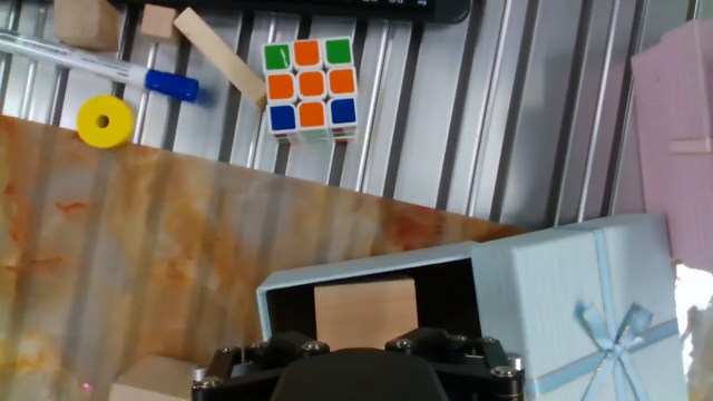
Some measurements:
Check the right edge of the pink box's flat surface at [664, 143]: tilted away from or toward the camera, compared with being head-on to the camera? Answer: Toward
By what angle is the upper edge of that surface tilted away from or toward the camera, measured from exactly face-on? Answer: Toward by 7 deg
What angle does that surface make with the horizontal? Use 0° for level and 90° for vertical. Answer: 86 deg
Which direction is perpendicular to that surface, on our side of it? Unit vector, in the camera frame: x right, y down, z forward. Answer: [-1.00, 0.09, 0.02]
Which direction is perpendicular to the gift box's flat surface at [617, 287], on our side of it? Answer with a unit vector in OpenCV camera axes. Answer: [0.48, -0.08, -0.87]
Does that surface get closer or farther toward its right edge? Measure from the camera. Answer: Farther
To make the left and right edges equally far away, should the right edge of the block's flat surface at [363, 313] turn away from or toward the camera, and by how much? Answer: Turn it toward the camera by 3 deg
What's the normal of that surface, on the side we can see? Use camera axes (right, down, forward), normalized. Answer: [0.03, 0.01, -1.00]
